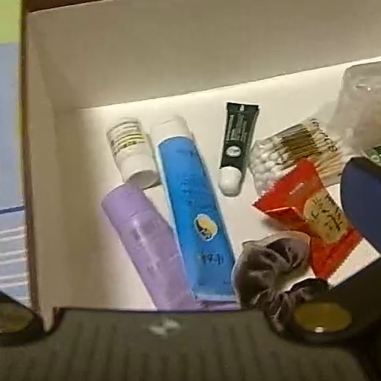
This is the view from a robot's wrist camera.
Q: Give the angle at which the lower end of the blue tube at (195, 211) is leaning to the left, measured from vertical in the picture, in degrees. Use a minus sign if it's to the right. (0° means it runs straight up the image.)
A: -17
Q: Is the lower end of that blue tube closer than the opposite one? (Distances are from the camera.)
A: yes
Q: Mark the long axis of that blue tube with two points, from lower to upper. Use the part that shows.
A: (223, 305) and (167, 117)
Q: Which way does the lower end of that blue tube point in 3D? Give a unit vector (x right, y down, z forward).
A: (0.26, 0.87, -0.42)
